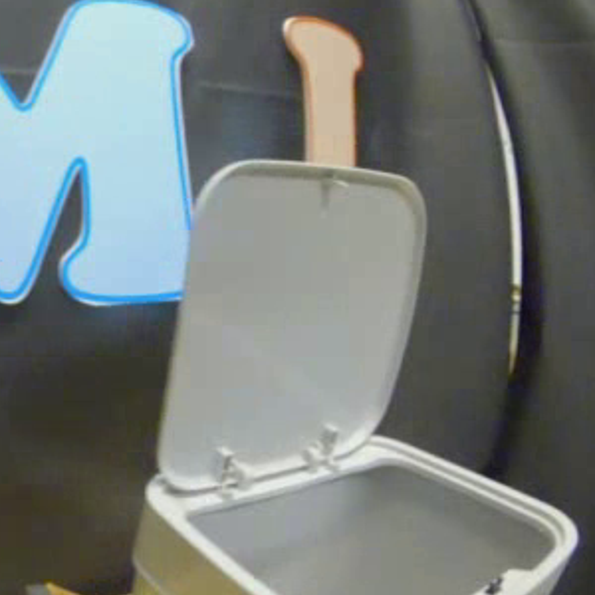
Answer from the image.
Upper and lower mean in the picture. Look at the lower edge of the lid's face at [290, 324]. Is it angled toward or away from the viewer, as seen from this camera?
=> away
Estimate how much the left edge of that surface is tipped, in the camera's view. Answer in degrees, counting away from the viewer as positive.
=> -46
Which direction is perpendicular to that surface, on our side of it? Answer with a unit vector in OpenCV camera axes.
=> x=0.72, y=0.19, z=-0.67
